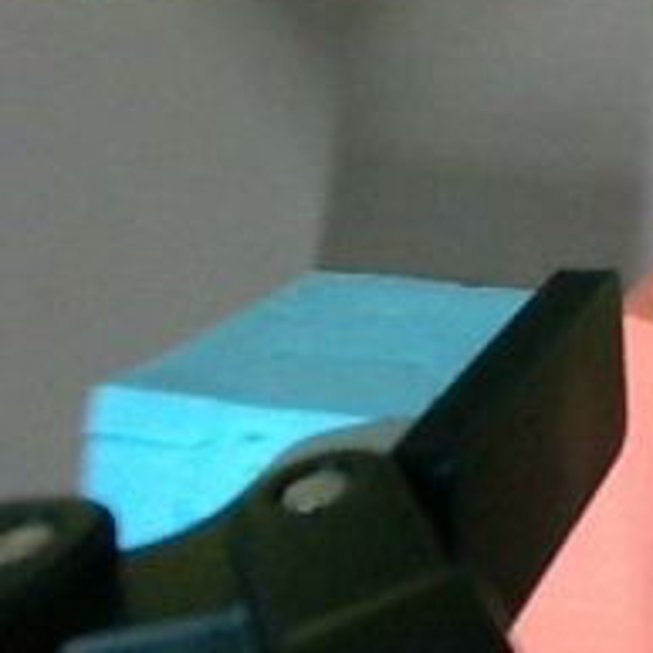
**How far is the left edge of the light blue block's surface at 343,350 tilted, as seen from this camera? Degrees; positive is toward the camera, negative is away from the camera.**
-1

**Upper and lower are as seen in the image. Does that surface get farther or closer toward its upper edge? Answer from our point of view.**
Farther

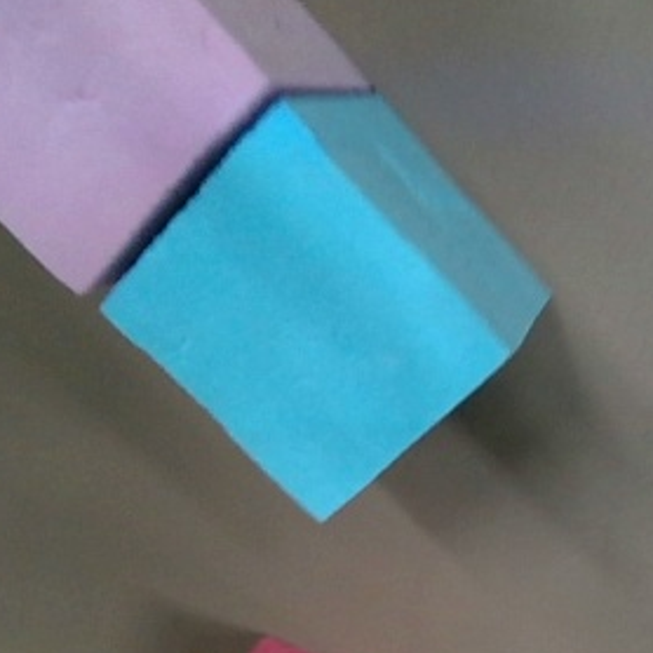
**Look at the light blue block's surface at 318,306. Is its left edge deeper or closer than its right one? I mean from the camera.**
Deeper

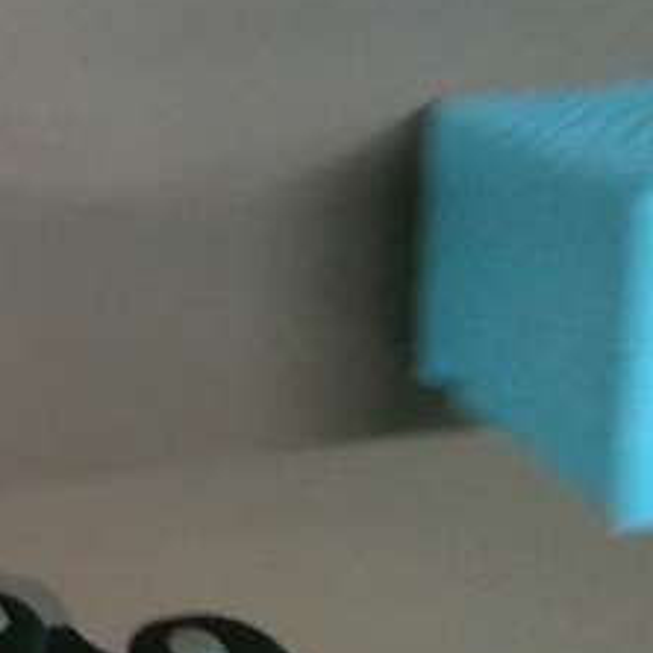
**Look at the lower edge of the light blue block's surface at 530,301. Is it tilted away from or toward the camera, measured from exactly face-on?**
Away

